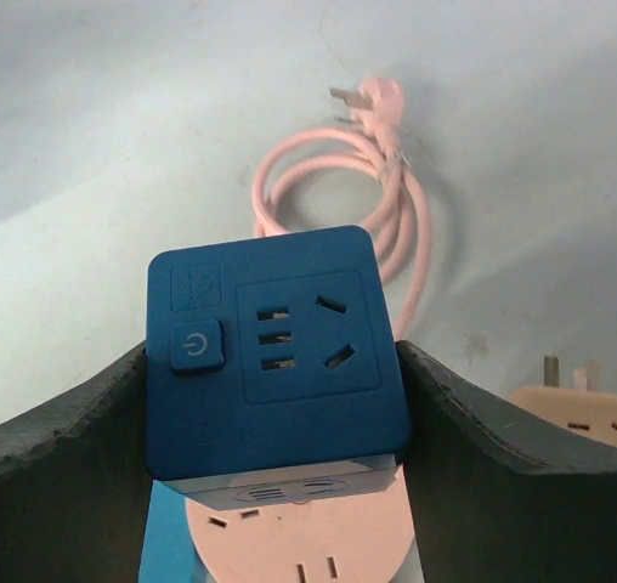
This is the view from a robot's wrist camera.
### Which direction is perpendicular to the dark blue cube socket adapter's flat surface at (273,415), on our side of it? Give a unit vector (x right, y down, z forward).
x=-0.05, y=-0.46, z=-0.89

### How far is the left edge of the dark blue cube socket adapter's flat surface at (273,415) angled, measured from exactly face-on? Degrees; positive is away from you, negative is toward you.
6

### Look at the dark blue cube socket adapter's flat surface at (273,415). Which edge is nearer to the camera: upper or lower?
lower

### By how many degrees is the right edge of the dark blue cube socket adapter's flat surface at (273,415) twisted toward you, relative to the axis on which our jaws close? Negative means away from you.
5

